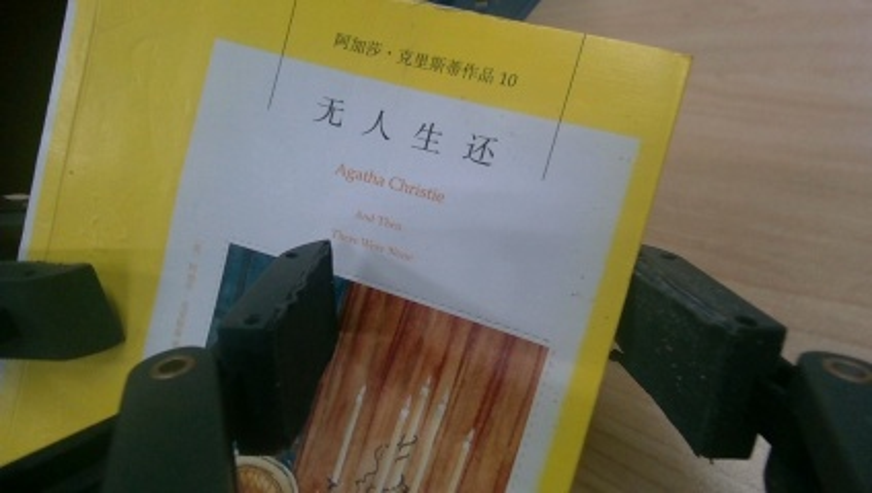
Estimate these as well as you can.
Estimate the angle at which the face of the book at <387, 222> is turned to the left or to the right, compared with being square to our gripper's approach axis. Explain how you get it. Normal (right, down, forward): [-0.17, -0.02, -0.98]
Fingers: [-0.01, -0.31, 0.95]
Result: 11° left
